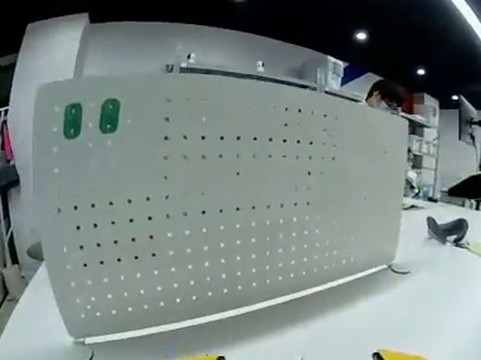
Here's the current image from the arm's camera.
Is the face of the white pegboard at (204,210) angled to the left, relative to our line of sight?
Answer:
no
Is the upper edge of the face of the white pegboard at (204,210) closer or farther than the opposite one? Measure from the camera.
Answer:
closer
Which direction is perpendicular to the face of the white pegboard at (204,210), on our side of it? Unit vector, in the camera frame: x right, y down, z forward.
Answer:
[0.38, 0.08, -0.92]
